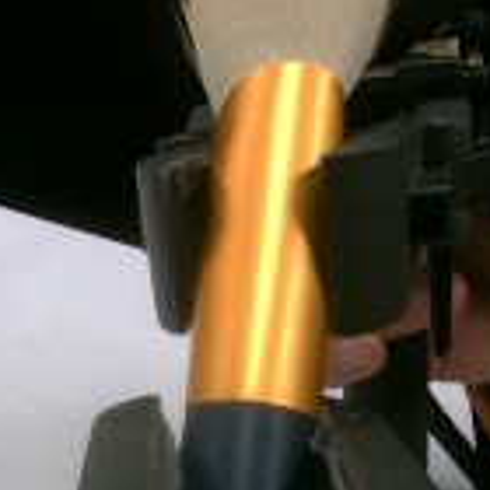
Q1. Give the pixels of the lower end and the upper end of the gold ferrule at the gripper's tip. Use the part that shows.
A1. (248, 409) and (278, 64)

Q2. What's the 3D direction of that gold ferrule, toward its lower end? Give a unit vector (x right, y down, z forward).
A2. x=-0.07, y=0.86, z=-0.50

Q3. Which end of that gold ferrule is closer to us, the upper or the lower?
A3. lower

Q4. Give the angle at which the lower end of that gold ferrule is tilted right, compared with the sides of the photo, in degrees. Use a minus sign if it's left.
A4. -5

